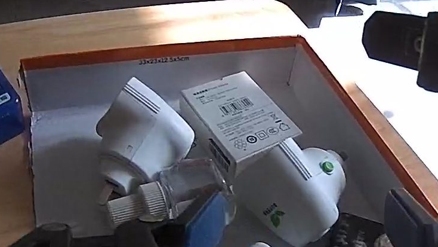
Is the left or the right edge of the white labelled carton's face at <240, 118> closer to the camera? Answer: left
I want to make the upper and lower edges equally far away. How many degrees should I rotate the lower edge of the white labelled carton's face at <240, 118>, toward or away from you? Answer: turn it away from me by 46°
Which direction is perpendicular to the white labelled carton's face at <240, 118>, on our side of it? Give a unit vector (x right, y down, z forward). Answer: x=0.09, y=-0.71, z=-0.70
